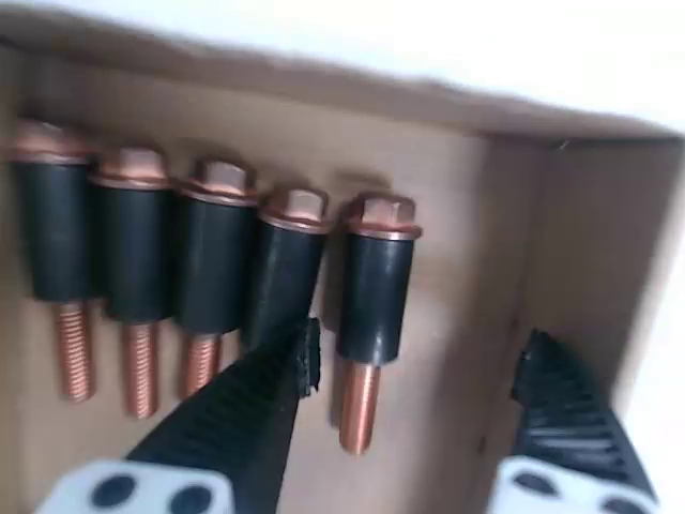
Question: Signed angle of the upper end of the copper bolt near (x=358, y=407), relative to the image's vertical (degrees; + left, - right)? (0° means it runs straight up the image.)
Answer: -8

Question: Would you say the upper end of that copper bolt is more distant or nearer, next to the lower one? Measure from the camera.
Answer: Nearer

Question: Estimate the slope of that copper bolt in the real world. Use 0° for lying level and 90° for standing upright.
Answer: 2 degrees

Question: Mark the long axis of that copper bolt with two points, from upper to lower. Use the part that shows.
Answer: (x=364, y=363) and (x=351, y=454)

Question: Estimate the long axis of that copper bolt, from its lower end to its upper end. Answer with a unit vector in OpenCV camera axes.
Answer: [0.12, -0.95, -0.28]

